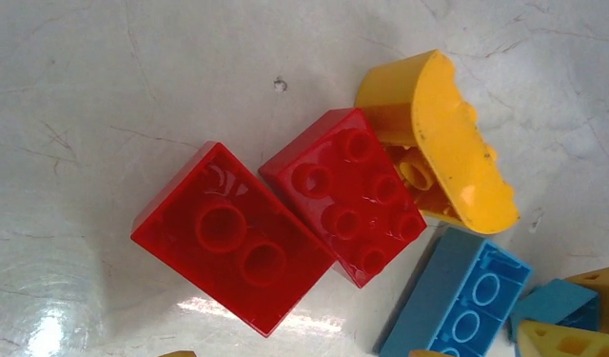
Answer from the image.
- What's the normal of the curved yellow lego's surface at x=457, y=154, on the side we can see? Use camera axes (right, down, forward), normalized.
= x=0.37, y=0.11, z=-0.92
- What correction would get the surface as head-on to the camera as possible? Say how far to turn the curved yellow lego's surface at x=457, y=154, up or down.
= turn it 6° up
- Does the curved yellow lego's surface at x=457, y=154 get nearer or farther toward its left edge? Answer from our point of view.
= nearer
